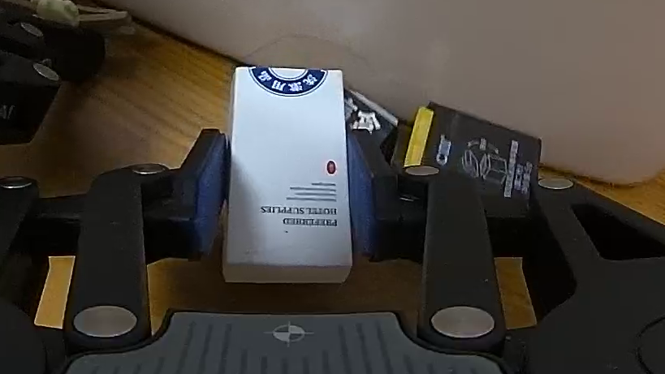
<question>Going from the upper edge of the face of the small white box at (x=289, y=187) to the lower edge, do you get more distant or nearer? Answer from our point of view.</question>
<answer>nearer</answer>
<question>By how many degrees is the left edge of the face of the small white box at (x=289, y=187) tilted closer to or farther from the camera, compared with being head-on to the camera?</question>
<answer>closer to the camera by 3°</answer>
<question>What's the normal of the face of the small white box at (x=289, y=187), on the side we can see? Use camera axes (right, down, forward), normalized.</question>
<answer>[0.12, -0.37, -0.92]</answer>
